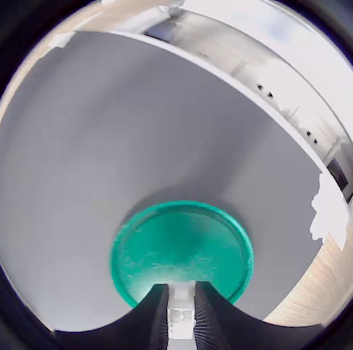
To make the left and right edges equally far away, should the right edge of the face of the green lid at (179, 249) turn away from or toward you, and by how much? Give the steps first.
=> Normal (right, down, forward): (0.04, -0.06, -1.00)
Result: turn it toward me by 3°
